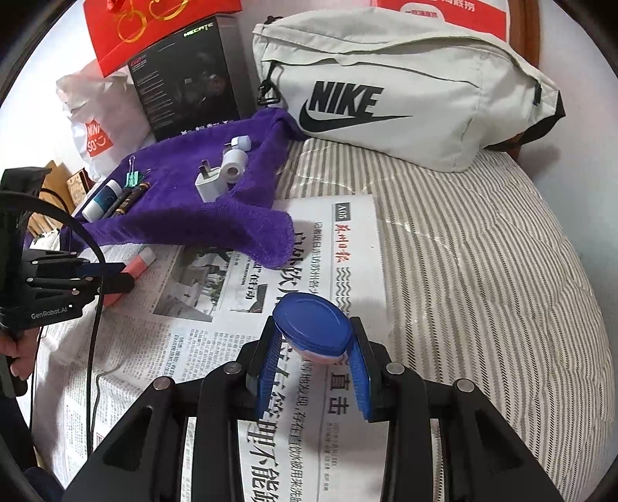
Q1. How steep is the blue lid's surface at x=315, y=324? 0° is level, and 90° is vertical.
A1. 2°

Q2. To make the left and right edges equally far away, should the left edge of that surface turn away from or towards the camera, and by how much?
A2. turn it 5° towards the camera

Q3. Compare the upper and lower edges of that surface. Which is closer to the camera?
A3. lower

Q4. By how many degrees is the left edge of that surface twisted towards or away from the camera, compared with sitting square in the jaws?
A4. 5° away

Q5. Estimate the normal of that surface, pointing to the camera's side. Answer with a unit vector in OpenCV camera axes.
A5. [-0.11, -0.61, -0.79]

